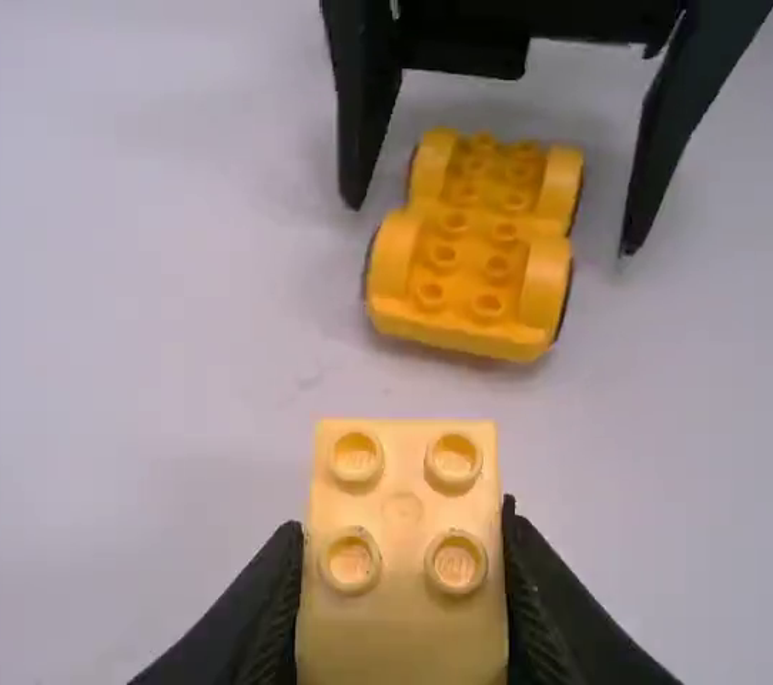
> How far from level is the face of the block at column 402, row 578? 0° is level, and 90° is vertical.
14°
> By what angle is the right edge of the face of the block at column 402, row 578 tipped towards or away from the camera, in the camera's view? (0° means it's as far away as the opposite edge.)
1° towards
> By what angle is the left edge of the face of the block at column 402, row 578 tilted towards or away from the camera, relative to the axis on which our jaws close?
1° away
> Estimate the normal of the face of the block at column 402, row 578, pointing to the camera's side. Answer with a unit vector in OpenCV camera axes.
[-0.05, -0.42, -0.91]
